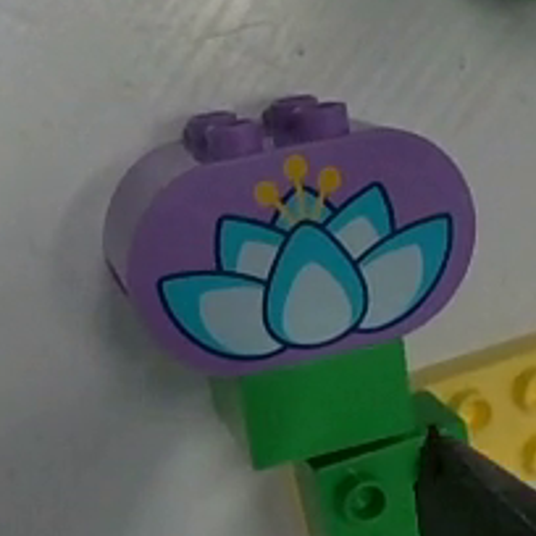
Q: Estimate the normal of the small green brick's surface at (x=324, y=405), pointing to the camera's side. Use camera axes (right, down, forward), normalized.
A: [0.25, 0.21, -0.94]
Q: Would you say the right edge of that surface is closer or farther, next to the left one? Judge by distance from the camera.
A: farther
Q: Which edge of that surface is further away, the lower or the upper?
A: lower
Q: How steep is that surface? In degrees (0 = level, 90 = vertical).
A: 2°
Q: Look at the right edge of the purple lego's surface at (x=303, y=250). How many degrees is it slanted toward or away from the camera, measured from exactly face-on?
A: away by 18°
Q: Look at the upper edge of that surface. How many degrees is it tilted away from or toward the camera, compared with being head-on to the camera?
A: toward by 12°
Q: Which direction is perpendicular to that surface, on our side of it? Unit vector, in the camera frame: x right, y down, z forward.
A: [0.27, 0.21, -0.94]
